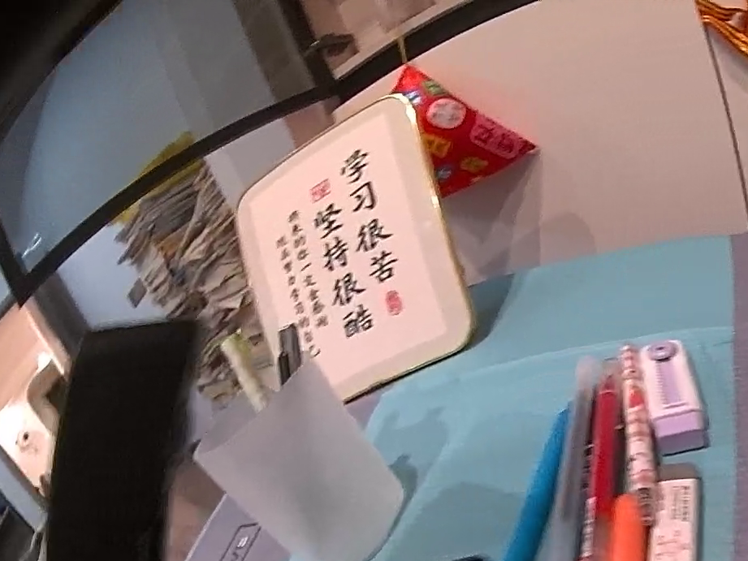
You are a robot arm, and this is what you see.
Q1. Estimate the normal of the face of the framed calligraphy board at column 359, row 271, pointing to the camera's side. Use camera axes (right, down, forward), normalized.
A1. [-0.50, -0.05, -0.86]

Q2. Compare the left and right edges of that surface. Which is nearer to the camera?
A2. Right

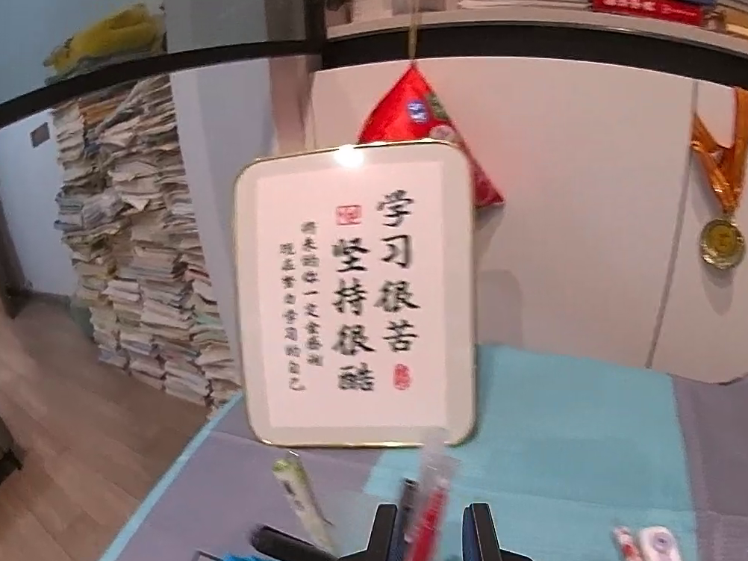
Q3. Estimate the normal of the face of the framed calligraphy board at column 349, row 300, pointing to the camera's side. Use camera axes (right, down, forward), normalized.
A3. [-0.16, -0.01, -0.99]

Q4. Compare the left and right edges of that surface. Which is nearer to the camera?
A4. Right

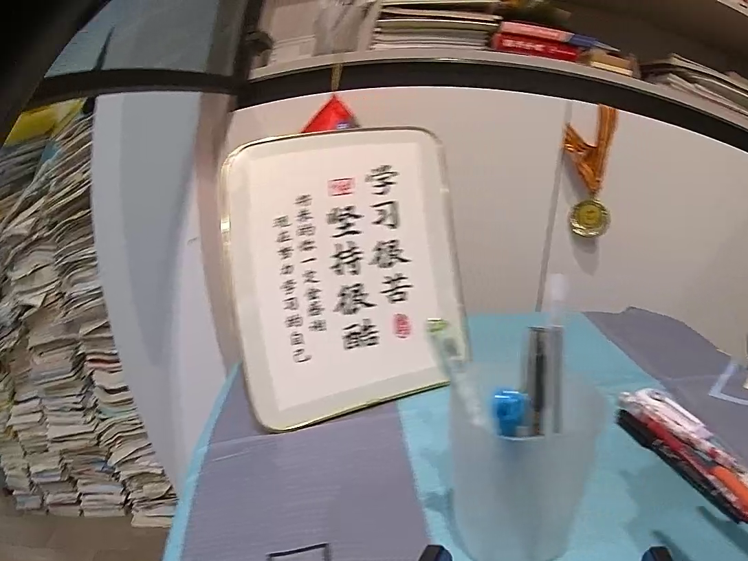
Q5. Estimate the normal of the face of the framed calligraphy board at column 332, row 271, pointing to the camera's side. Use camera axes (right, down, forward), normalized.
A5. [0.23, -0.17, -0.96]

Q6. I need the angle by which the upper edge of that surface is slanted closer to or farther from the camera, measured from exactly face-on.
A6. 12 deg farther

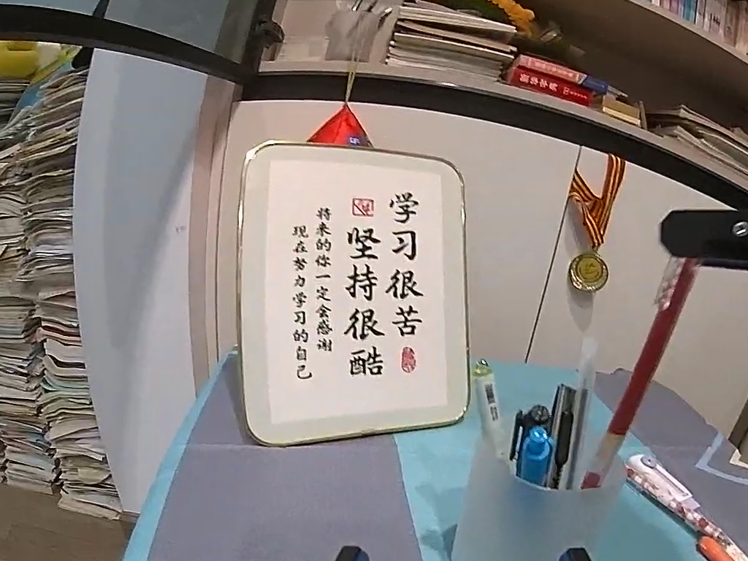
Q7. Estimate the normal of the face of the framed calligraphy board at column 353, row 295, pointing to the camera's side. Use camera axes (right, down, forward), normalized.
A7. [0.33, -0.18, -0.93]

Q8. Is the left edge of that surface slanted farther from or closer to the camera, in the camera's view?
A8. Closer

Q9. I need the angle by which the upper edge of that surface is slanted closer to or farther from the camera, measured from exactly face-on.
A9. 9 deg farther

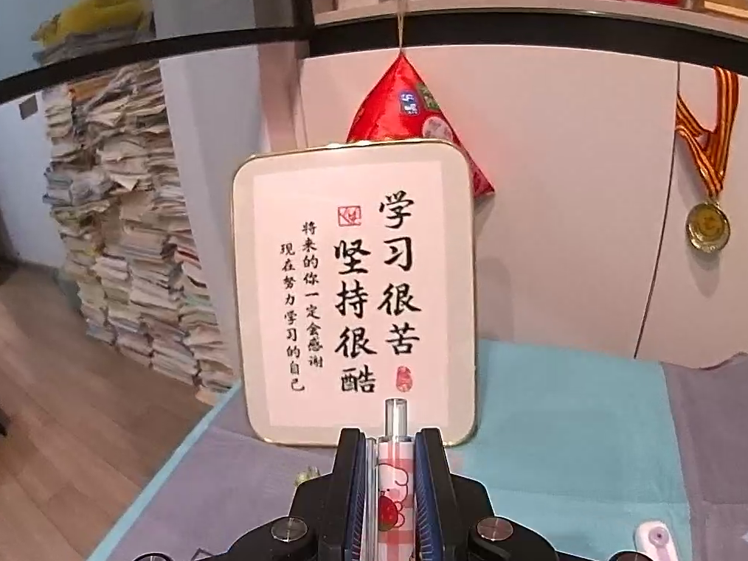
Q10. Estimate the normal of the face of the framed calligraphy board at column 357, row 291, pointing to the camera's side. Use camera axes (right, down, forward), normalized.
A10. [-0.12, 0.04, -0.99]

